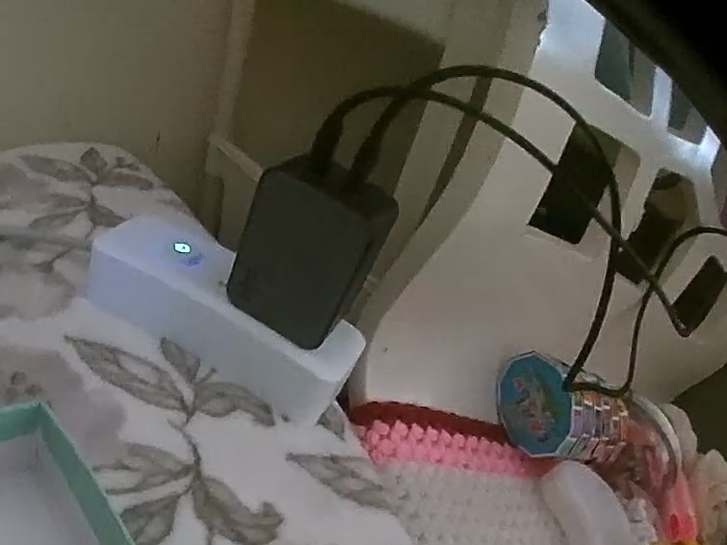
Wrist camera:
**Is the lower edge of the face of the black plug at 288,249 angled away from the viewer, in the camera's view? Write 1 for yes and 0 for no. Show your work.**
Normal (right, down, forward): [-0.28, 0.38, -0.88]
Result: 1

